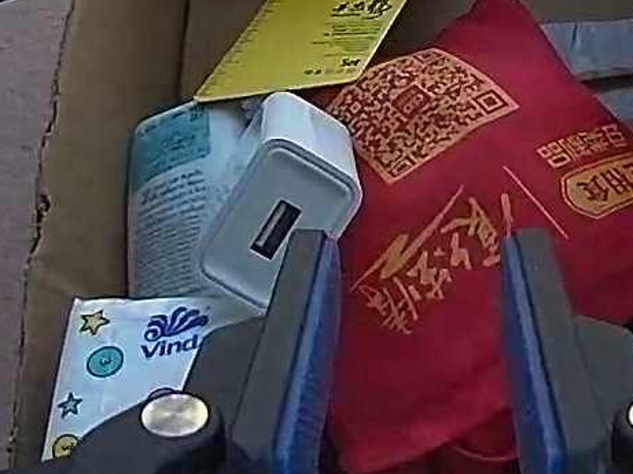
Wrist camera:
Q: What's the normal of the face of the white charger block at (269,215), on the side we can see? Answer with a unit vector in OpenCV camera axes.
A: x=-0.05, y=0.30, z=-0.95
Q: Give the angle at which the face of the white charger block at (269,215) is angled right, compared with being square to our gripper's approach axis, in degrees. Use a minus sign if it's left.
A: 4
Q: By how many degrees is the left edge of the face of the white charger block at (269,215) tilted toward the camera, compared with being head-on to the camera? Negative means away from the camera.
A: -6
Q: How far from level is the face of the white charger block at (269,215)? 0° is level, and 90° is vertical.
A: 40°
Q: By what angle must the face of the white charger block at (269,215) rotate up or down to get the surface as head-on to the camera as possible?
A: Turn it 16° up
